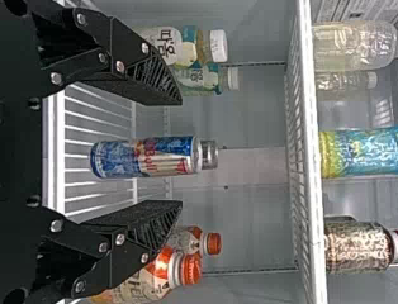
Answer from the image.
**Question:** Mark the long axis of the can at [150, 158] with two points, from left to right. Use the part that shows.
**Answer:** [90, 161] and [202, 155]

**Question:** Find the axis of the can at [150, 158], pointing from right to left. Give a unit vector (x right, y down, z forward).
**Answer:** (-0.98, 0.06, 0.20)

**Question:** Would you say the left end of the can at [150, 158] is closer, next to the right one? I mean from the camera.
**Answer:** no

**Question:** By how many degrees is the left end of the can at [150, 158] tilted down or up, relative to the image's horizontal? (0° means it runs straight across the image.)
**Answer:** down by 3 deg

